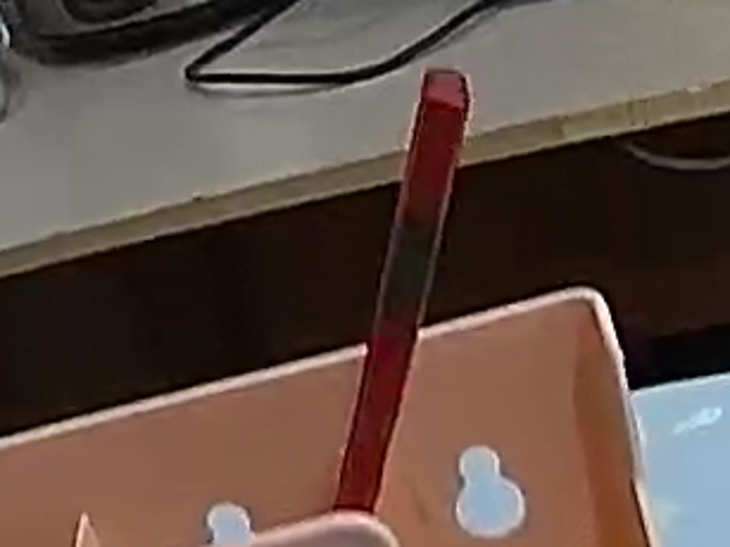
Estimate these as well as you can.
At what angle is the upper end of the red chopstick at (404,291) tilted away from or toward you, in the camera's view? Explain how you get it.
Ends: upper (452,69); lower (351,513)
Axis, lower to upper (right, down, forward): x=0.19, y=-0.89, z=-0.42
Result: 26° toward.
